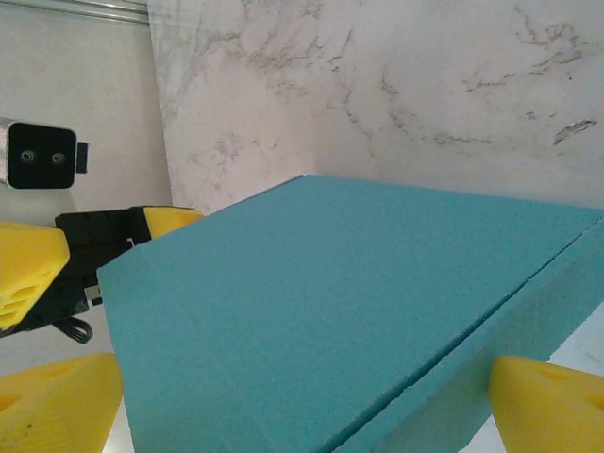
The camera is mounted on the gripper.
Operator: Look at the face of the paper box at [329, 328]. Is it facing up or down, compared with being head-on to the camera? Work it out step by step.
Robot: Normal (right, down, forward): x=-0.26, y=-0.89, z=-0.37
Result: Up
